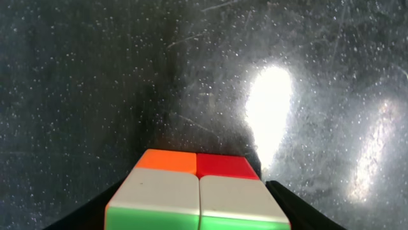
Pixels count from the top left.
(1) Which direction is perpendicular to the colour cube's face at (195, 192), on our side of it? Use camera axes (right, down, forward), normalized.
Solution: (0.12, -0.97, -0.20)
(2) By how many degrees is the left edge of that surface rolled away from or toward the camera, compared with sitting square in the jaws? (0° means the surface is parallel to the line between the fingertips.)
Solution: toward by 5 degrees
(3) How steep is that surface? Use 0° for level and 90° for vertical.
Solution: 84 degrees
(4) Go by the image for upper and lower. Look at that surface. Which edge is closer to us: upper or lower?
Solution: lower
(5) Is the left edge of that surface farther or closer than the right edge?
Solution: closer
